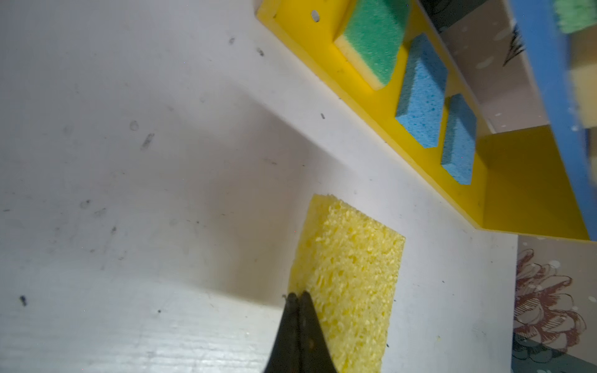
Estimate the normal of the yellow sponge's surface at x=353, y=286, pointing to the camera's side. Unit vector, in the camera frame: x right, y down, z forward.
(0.53, -0.05, -0.85)
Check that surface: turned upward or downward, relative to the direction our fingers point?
Up.
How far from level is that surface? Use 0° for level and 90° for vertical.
2 degrees.
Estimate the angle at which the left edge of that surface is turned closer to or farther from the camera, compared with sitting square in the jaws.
31 degrees closer.
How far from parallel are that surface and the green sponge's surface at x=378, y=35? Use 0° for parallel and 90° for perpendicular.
2 degrees.
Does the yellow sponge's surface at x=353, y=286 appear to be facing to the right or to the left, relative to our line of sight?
Right.
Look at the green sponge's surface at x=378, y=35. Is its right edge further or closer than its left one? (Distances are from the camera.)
Further.
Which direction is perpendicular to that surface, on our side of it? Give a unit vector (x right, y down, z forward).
(0.55, -0.03, -0.84)
